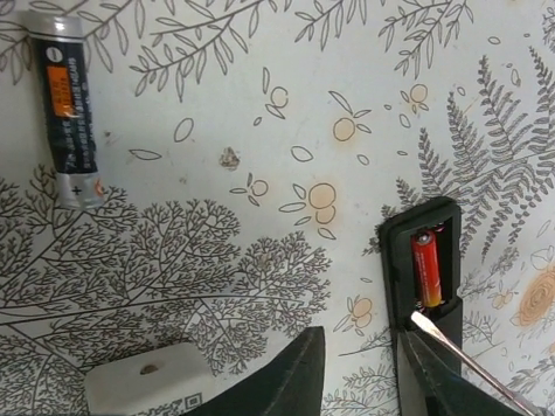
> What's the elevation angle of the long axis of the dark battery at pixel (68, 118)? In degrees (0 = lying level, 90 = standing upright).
0°
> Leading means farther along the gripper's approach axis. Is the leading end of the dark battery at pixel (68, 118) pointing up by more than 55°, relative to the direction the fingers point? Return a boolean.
True
